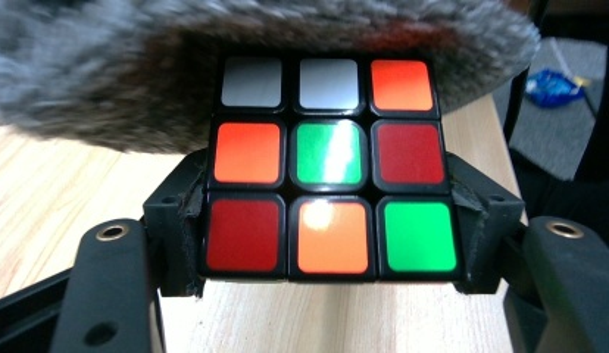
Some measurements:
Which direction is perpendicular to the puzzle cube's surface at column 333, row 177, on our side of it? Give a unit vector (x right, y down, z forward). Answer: x=0.02, y=-0.28, z=-0.96
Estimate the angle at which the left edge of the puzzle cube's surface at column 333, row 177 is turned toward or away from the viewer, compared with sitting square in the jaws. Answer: 0 degrees
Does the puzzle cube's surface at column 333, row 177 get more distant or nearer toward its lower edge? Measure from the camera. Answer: nearer
